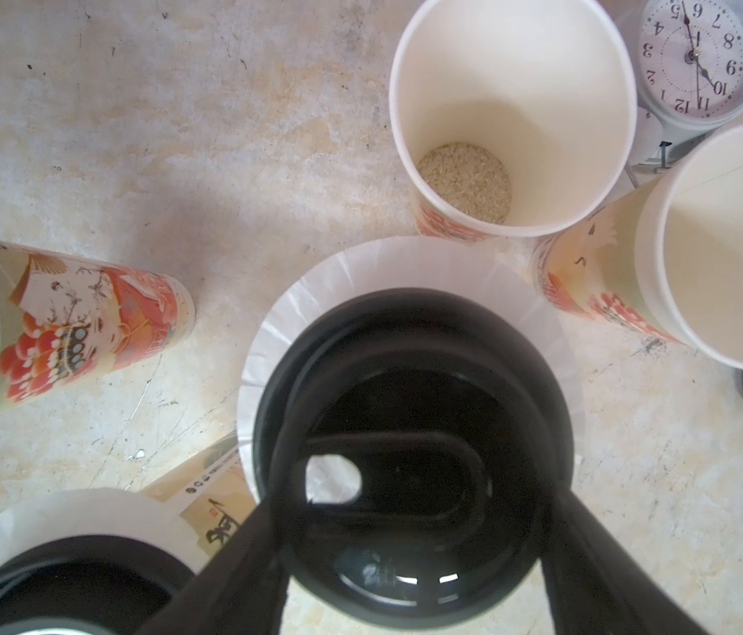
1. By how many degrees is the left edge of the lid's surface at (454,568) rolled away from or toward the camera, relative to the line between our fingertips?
Toward the camera by 2 degrees.
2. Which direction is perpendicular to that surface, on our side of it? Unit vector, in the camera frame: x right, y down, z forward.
(-0.08, 0.04, -1.00)
